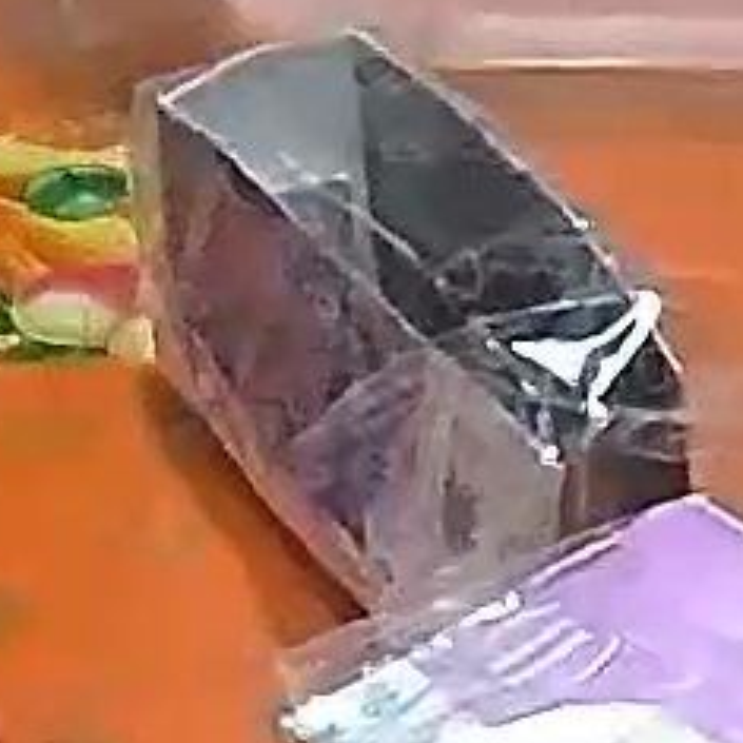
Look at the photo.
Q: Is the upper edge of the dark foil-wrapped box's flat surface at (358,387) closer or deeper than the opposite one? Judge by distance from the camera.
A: closer
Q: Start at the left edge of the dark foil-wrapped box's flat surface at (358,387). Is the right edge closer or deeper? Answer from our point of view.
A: closer
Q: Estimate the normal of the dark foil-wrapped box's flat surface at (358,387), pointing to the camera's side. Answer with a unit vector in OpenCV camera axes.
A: x=-0.87, y=0.27, z=-0.41
